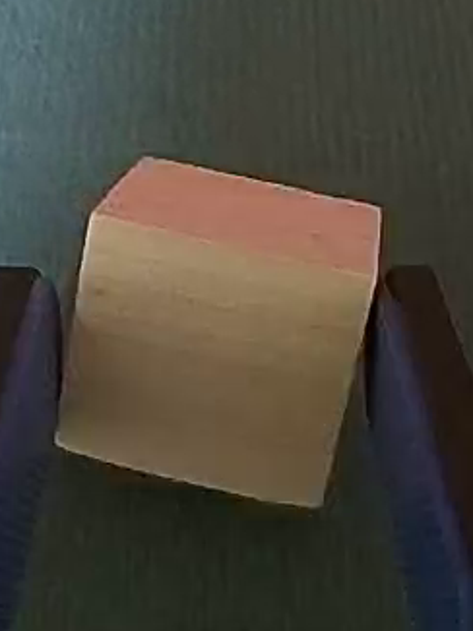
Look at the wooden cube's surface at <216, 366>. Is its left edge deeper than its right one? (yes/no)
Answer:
yes
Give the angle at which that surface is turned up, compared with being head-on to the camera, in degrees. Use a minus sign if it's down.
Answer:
-32
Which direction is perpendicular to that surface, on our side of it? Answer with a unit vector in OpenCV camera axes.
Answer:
(-0.16, 0.48, -0.86)
